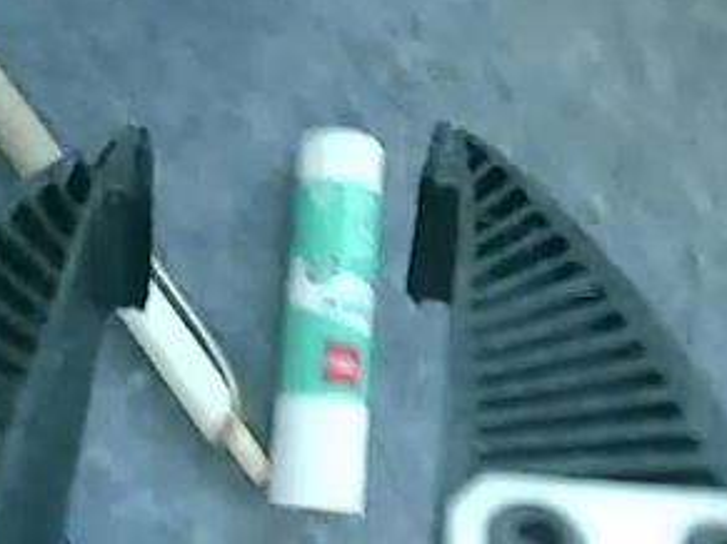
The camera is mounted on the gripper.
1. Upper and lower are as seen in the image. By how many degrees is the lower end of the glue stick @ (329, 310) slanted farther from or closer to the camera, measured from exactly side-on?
9° closer.
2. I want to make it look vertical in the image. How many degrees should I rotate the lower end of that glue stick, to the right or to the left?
Turn it 5° right.
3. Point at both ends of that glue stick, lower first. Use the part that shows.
(312, 511) and (345, 128)
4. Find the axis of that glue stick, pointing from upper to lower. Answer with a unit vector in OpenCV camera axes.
[-0.09, 0.98, -0.18]
